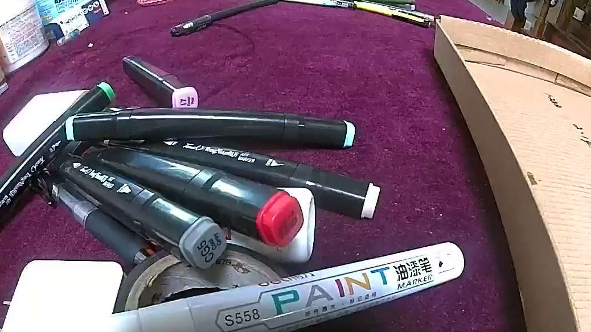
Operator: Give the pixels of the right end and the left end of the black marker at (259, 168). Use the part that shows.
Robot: (376, 202) and (141, 141)
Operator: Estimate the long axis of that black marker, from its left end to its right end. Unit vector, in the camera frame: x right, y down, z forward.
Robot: x=0.94, y=0.26, z=-0.23
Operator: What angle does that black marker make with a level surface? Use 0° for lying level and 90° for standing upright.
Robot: 1°
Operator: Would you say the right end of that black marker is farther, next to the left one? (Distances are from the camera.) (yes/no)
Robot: No
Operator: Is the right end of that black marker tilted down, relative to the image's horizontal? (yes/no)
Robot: Yes
